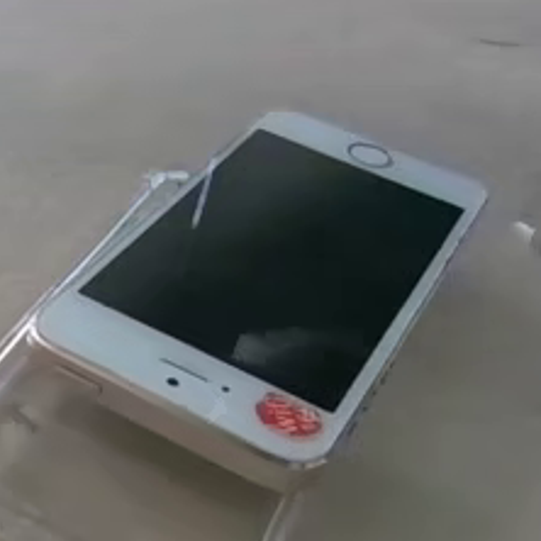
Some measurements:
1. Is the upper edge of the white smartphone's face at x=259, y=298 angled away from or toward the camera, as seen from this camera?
Away from the camera.
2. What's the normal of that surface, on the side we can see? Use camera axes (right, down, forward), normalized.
x=0.32, y=-0.80, z=-0.52
